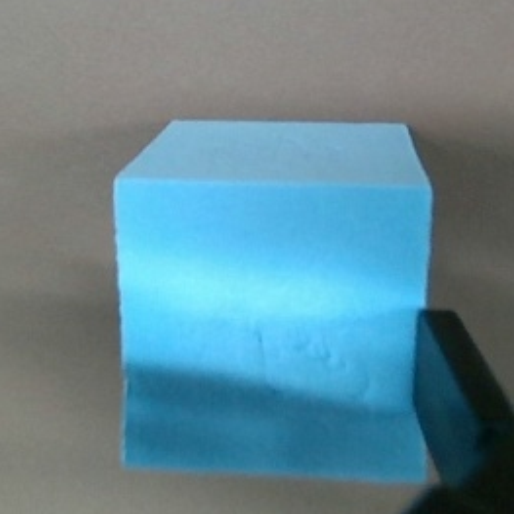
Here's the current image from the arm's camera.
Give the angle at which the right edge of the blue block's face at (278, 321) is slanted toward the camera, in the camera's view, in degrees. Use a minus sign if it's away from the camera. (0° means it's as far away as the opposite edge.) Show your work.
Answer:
Normal (right, down, forward): [-0.10, 0.32, -0.94]
Result: 5
